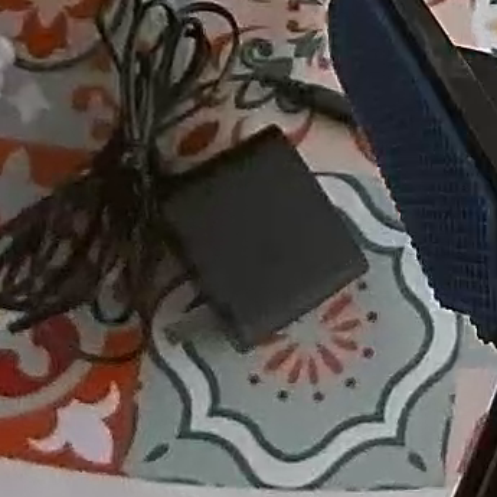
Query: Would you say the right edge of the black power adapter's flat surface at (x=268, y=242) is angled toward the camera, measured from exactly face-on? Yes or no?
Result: no
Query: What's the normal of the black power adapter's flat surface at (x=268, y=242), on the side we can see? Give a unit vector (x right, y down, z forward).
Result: (0.16, -0.12, -0.98)
